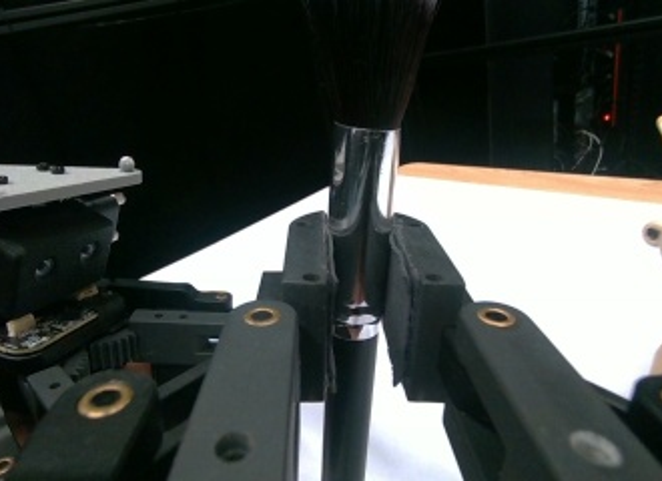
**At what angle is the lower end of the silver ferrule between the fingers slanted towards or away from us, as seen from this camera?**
21 degrees away.

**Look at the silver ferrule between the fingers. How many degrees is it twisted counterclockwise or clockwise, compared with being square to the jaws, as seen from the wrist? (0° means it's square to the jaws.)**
2 degrees CCW.

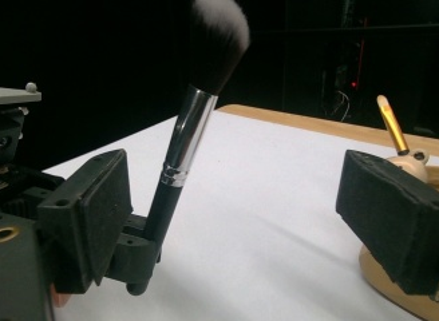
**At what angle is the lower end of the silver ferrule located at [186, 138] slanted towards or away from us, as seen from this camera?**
16 degrees away.

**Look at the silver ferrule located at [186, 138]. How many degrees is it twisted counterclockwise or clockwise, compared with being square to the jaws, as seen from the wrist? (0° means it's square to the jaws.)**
20 degrees CW.

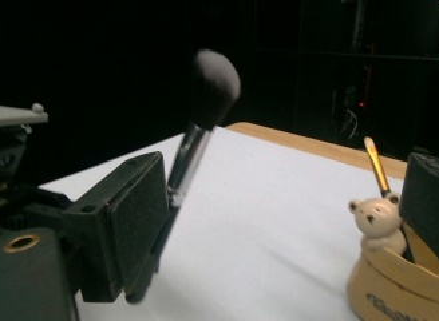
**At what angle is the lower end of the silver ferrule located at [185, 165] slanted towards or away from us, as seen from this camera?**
18 degrees away.

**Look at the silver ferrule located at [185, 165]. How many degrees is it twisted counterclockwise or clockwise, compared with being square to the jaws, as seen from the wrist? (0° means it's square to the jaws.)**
23 degrees CW.

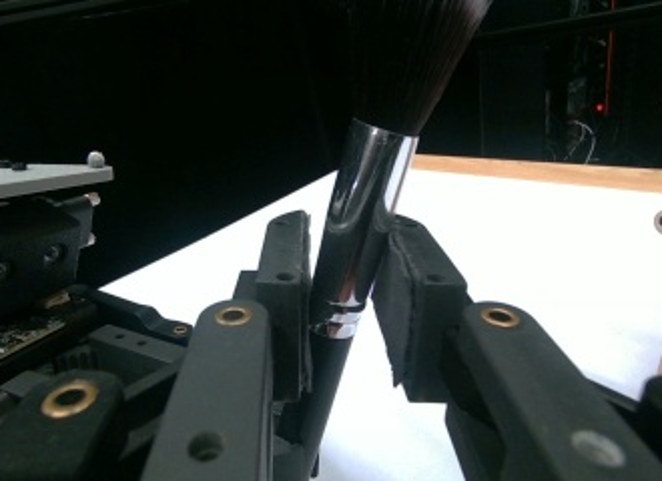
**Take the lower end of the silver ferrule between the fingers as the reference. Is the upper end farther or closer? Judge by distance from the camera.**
Closer.

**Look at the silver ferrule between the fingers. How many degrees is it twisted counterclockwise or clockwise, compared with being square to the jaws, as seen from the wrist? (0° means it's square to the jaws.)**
13 degrees CW.

